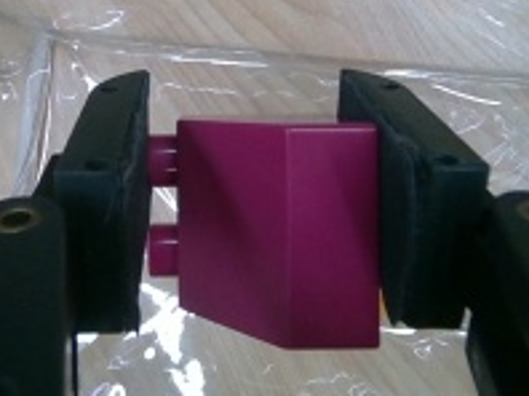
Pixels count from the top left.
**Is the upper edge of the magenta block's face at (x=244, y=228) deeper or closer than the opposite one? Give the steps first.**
Normal (right, down, forward): [-0.47, 0.18, -0.87]
Result: Closer

